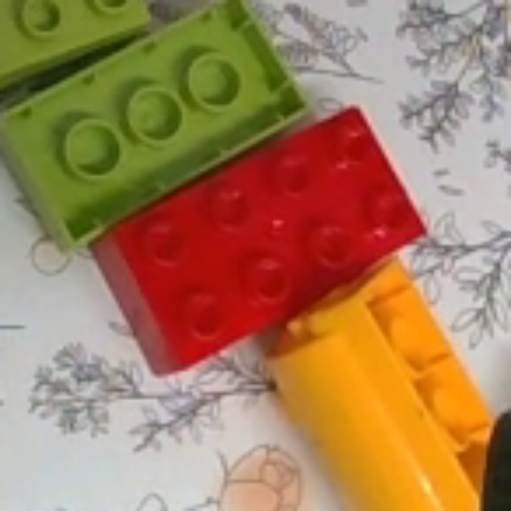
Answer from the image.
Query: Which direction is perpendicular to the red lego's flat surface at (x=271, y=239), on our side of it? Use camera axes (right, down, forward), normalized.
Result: (0.35, -0.15, -0.92)
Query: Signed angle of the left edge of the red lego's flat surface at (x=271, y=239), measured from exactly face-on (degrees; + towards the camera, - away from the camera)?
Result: 22
